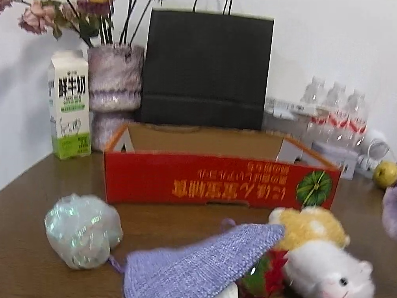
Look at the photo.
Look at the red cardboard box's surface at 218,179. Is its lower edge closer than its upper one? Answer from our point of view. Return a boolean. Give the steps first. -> Normal (right, down, forward): (0.11, 0.28, -0.95)
Result: False
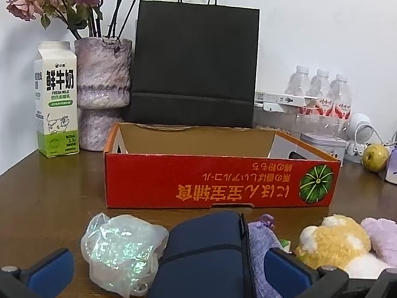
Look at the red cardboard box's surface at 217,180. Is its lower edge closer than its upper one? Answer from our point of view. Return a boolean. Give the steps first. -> Normal (right, down, forward): (0.20, 0.29, -0.94)
Result: False
